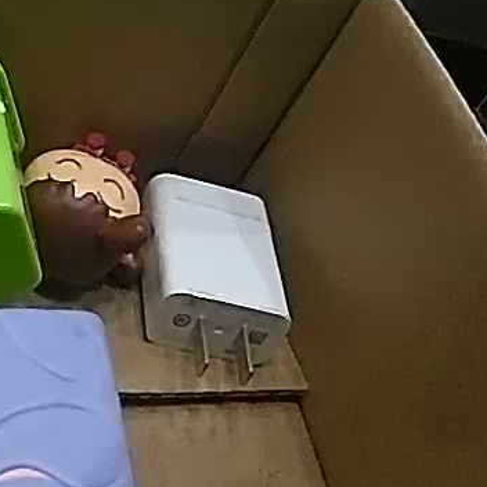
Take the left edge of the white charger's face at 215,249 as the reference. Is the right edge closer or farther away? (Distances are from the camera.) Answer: farther away
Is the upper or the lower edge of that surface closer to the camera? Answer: lower
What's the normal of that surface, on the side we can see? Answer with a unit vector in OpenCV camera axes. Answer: x=0.41, y=-0.66, z=-0.63
